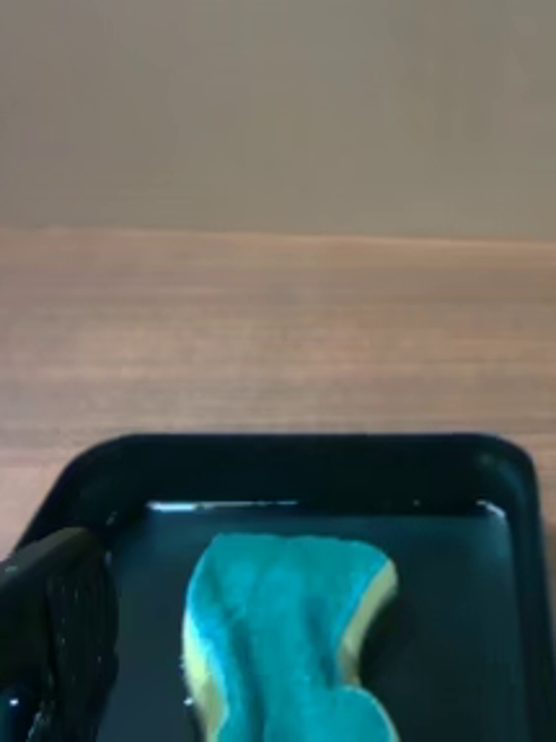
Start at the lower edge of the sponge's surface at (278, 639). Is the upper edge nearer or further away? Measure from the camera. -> Further away.
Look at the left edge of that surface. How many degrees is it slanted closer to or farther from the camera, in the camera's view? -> 10 deg farther from the camera.
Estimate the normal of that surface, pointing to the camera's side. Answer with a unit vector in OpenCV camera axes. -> [-0.12, -0.79, -0.59]
